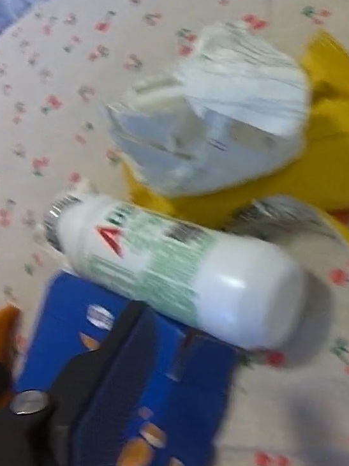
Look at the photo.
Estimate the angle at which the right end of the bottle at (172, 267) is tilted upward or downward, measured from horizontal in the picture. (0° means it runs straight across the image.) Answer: 22 degrees downward
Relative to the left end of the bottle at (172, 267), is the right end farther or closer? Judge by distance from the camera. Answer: closer
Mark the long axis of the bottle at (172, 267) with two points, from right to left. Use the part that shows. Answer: (301, 314) and (46, 214)
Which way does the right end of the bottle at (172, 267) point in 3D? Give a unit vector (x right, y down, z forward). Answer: x=0.78, y=0.27, z=-0.57
